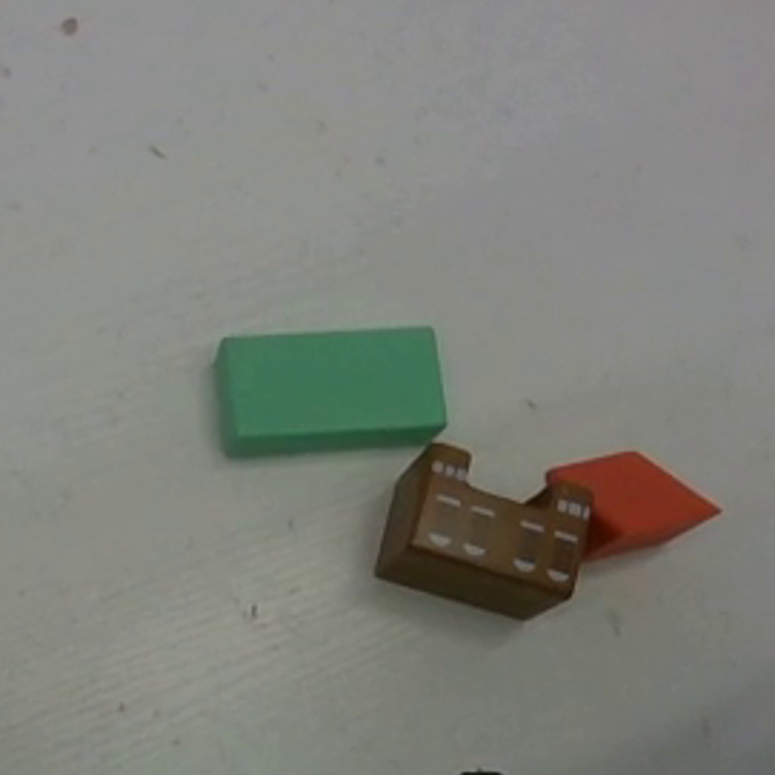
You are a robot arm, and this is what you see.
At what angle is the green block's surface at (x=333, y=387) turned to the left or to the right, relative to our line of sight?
15 deg to the right
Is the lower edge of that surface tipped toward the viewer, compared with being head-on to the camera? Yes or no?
yes
